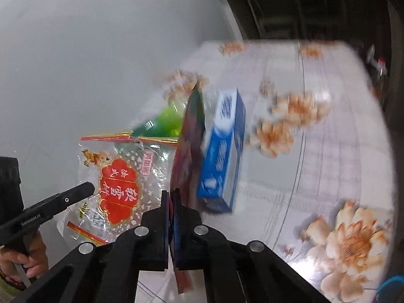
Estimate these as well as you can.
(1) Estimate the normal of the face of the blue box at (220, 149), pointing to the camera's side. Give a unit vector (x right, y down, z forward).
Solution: x=-0.21, y=-0.61, z=-0.77
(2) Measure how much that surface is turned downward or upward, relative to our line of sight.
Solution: Up by 38 deg
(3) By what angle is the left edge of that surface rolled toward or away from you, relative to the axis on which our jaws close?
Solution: Away by 20 deg
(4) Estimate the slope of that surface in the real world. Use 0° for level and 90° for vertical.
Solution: 6 deg
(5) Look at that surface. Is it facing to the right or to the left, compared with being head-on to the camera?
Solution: Left
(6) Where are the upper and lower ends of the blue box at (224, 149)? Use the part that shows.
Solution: (232, 88) and (211, 210)
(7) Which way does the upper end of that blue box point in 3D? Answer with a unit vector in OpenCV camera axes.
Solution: x=0.21, y=-0.80, z=0.56
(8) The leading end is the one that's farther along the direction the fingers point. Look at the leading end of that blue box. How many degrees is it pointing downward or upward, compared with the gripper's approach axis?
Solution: Up by 43 deg
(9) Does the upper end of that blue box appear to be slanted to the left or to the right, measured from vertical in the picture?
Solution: Right
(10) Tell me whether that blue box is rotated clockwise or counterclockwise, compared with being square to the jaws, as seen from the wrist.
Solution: CW
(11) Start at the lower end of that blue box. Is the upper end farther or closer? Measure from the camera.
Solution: Farther
